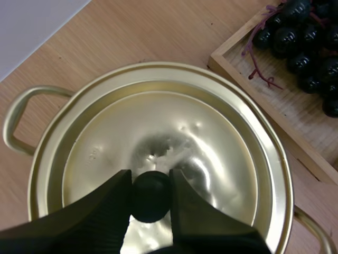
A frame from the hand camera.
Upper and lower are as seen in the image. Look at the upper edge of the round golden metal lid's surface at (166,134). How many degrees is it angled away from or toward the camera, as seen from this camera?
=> 0°
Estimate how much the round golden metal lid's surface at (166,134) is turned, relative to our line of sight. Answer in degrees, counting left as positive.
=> 5
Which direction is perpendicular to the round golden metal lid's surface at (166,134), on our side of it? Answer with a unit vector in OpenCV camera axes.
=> x=-0.08, y=-0.03, z=-1.00
